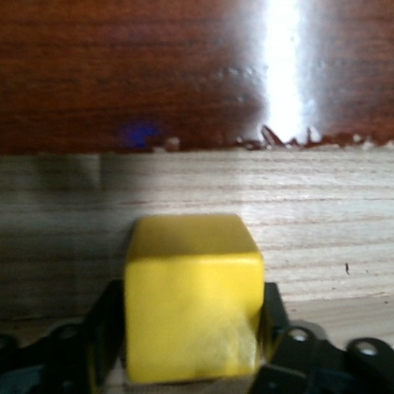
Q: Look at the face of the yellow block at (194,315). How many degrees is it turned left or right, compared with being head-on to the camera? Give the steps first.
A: Normal (right, down, forward): (0.07, 0.14, -0.99)
Result: 4° right
